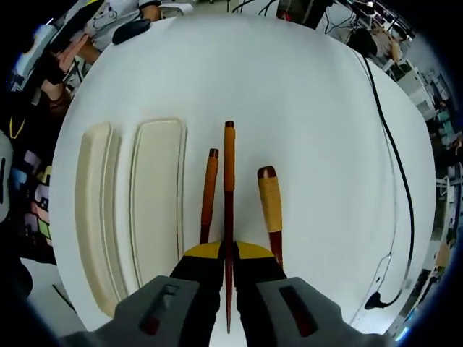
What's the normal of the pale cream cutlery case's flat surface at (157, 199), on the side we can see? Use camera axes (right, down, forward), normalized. (0.02, -0.15, -0.99)
